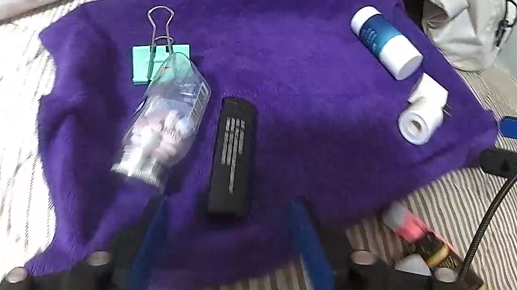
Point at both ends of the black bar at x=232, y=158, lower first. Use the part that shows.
x=225, y=218 and x=238, y=97
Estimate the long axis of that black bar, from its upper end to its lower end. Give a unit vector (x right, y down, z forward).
[-0.05, 0.85, -0.52]
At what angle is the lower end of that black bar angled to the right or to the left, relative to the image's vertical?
to the left by 6°
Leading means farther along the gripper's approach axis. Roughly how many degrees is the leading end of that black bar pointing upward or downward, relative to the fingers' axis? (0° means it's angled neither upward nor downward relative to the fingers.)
upward by 40°
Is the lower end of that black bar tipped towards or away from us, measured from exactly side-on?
towards us
